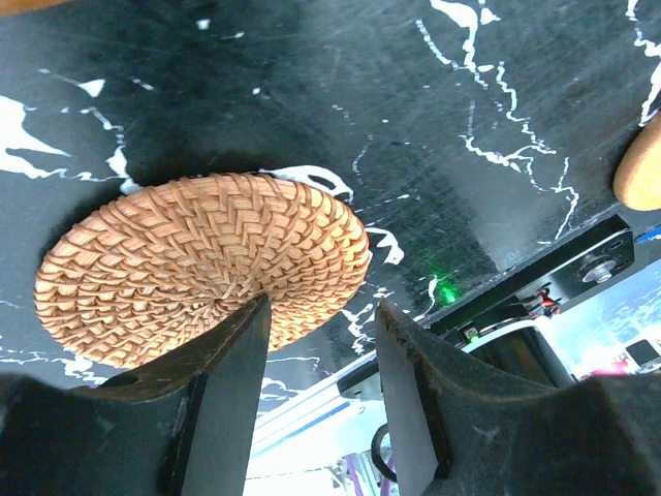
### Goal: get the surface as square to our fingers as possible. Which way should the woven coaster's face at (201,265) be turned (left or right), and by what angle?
turn it left by 19°

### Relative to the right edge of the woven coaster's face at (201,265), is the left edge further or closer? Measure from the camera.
closer

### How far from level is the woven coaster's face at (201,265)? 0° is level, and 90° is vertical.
3°

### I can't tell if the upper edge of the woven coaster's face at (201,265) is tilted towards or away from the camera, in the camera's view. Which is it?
towards the camera

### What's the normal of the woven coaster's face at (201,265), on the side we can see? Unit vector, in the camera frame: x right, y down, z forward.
x=0.33, y=0.72, z=-0.61

